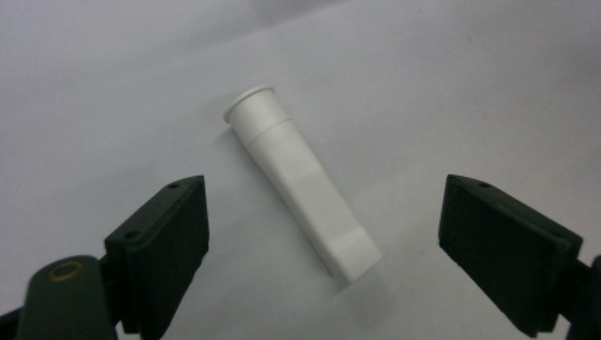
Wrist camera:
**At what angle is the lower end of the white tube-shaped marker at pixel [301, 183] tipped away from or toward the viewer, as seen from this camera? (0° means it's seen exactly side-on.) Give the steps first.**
Ends: lower [364, 273]; upper [240, 95]
Axis, upper to lower (right, down, forward): (0.57, 0.82, -0.09)
Result: toward by 3°

